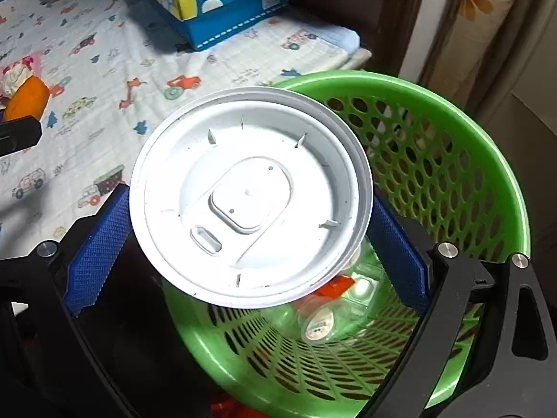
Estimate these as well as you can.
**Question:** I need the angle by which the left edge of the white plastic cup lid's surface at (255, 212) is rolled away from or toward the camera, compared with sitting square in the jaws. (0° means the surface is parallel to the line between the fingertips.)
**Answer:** 0°.

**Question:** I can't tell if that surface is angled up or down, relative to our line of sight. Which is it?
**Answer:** Up.

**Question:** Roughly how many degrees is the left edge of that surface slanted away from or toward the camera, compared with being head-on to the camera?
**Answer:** Toward by 2°.

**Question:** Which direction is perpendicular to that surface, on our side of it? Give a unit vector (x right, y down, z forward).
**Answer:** [0.10, -0.32, -0.94]

